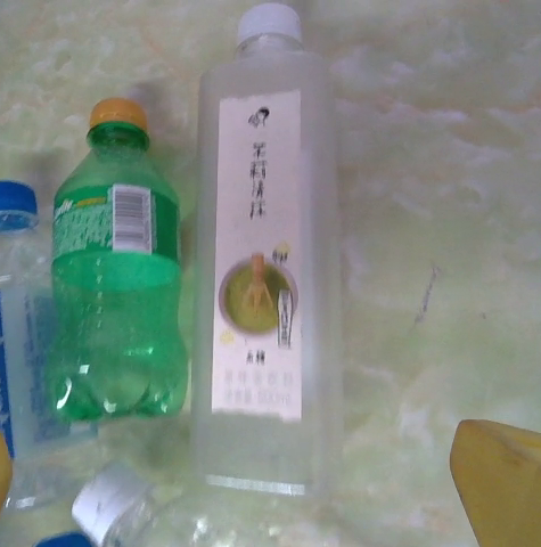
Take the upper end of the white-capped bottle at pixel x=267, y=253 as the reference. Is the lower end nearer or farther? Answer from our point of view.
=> Nearer.
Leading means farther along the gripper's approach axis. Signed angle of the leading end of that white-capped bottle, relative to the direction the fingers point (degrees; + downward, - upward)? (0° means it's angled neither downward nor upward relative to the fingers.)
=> -56
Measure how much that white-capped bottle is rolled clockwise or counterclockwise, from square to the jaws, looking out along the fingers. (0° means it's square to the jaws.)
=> 3 degrees CW.
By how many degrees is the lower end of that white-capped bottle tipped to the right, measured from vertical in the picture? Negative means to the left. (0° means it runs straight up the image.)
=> 0
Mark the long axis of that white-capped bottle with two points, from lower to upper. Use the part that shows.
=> x=265, y=492 and x=268, y=3
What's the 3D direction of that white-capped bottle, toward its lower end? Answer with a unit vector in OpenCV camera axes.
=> [-0.01, 0.99, -0.16]
